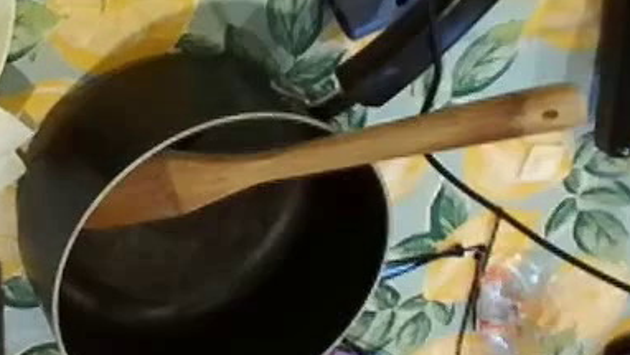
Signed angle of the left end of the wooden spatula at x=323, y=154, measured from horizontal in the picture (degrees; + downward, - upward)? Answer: 11
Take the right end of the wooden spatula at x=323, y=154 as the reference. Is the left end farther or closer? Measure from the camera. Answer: Farther
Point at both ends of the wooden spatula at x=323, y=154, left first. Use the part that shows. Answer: x=79, y=204 and x=586, y=101
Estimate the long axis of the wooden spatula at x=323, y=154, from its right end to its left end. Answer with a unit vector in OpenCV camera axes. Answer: (-0.96, 0.19, 0.20)
